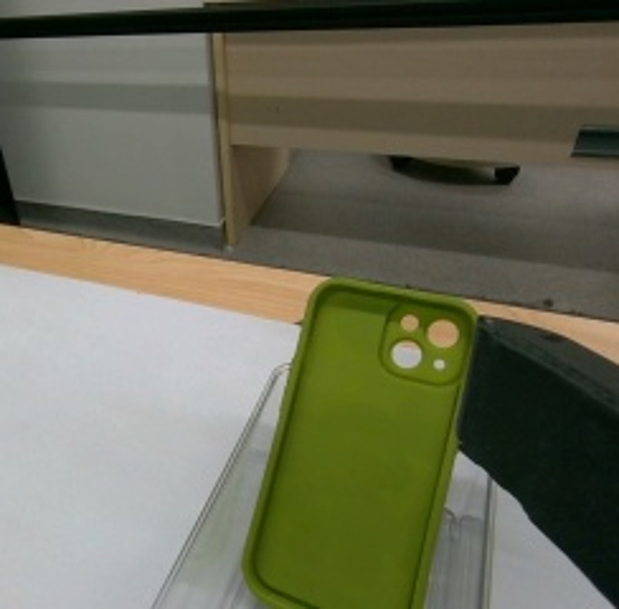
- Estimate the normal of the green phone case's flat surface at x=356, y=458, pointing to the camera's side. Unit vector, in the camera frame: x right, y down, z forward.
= x=-0.12, y=-0.23, z=-0.97
